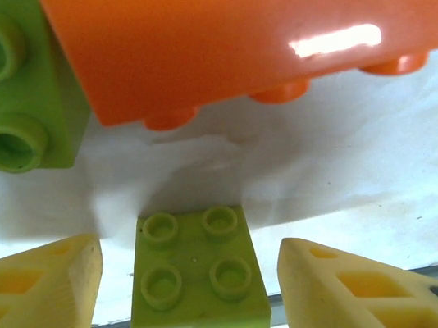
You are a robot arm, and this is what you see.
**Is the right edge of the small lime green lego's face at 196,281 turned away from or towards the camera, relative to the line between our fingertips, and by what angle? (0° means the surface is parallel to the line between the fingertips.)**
5° towards

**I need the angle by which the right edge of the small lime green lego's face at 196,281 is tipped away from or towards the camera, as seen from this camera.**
4° towards

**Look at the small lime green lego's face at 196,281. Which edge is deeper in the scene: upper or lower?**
upper

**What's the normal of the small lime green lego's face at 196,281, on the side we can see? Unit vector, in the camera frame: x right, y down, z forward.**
[-0.02, -0.67, -0.74]

